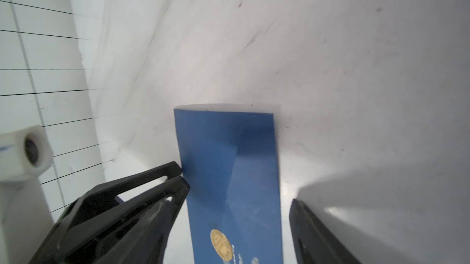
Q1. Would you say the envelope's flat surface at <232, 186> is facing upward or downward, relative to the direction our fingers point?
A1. upward

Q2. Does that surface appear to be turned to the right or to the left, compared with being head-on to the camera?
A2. to the left

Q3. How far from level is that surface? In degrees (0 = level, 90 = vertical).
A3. 1°

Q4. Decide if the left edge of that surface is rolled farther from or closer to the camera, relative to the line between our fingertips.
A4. farther from the camera

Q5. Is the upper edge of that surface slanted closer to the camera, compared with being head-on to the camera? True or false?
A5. true

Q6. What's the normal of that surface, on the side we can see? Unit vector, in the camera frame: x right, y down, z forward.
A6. (-0.63, 0.25, -0.73)

